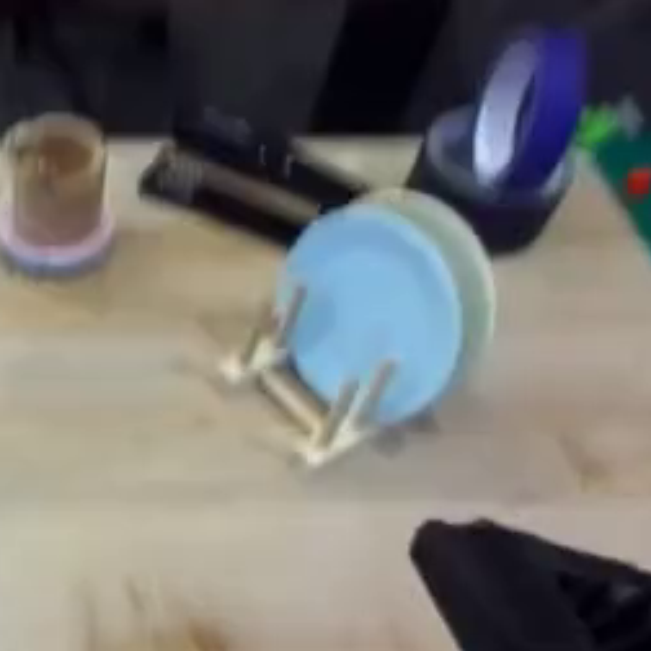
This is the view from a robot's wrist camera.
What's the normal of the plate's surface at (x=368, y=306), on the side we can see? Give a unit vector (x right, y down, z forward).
(-0.62, 0.26, -0.74)
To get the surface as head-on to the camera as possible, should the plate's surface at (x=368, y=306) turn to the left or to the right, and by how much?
Turn it to the right by 37 degrees.
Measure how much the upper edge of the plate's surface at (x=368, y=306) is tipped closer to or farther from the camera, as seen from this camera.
Closer to the camera by 18 degrees.
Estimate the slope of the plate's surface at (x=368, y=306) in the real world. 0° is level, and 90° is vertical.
80 degrees.
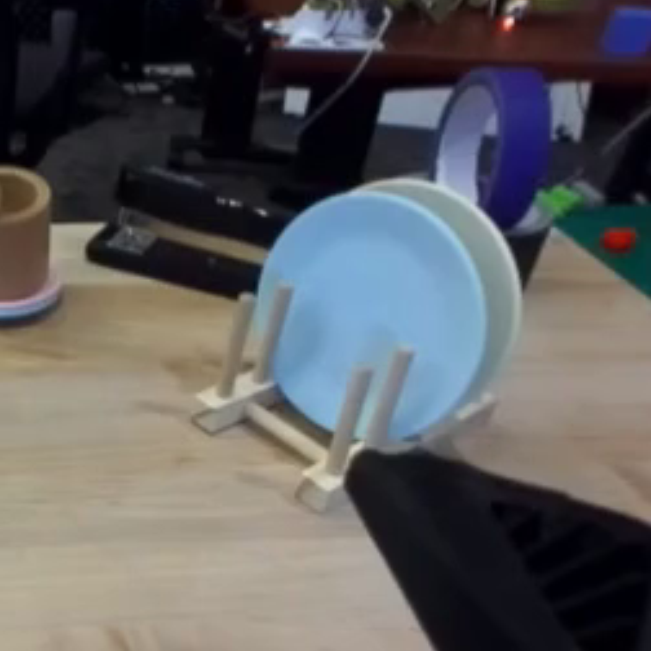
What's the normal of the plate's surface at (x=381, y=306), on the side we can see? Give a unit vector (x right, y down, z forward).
(-0.55, 0.13, -0.83)
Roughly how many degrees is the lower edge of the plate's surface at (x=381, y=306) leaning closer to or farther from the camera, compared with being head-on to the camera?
Farther from the camera by 8 degrees.
